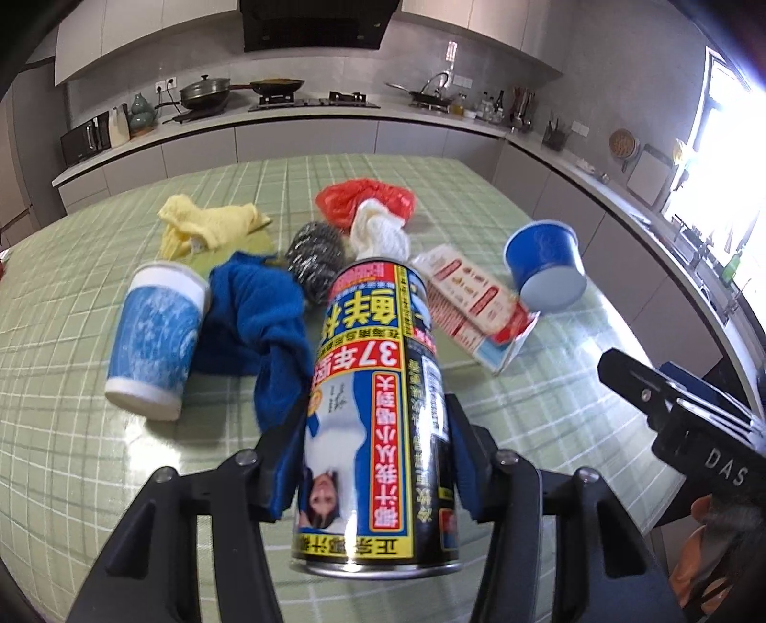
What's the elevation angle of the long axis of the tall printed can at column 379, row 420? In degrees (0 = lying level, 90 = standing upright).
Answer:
1°
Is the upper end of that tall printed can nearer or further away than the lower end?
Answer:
Further away
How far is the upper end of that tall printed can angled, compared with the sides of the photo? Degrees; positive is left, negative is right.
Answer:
1
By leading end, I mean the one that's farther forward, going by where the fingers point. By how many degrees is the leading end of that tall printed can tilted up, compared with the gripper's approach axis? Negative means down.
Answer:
34
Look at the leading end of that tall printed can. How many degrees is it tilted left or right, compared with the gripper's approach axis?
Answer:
0°
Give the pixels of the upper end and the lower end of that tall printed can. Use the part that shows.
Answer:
column 377, row 258 and column 381, row 579
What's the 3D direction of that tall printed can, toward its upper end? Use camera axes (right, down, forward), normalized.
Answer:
(-0.02, -0.72, 0.69)
